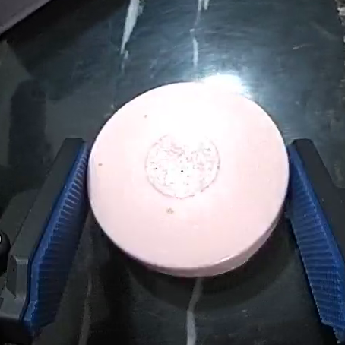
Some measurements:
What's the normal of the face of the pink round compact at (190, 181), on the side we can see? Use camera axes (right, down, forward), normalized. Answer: x=-0.15, y=-0.33, z=-0.93
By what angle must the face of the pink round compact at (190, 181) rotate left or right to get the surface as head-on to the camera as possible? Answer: turn it 7 deg right
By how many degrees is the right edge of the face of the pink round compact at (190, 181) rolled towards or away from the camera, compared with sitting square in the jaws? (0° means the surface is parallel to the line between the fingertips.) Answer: 7 deg towards
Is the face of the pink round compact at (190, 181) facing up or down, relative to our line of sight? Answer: up
